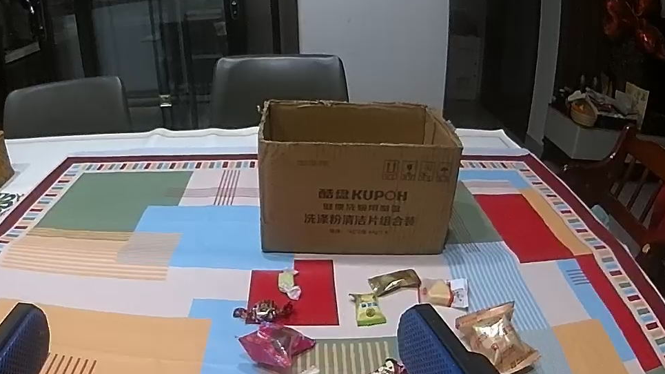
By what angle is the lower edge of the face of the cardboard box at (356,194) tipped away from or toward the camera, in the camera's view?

Away by 31 deg.

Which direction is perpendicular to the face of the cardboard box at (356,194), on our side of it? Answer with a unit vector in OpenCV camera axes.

(0.04, 0.50, -0.87)

